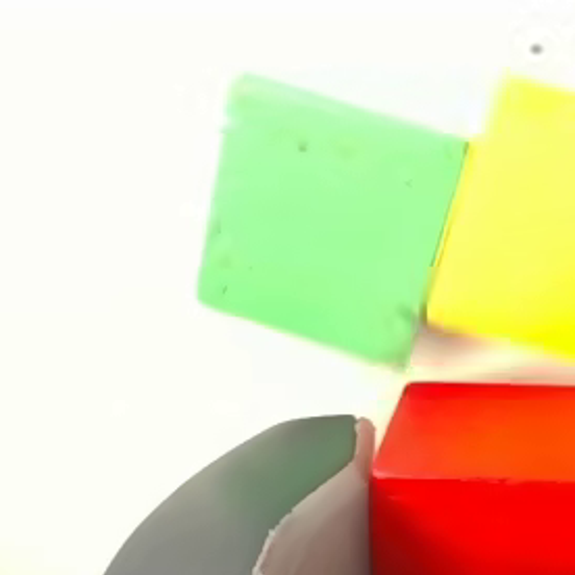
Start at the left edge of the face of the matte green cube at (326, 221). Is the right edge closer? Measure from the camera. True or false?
True
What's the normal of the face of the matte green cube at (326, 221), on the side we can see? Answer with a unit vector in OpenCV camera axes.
[-0.25, 0.20, -0.95]
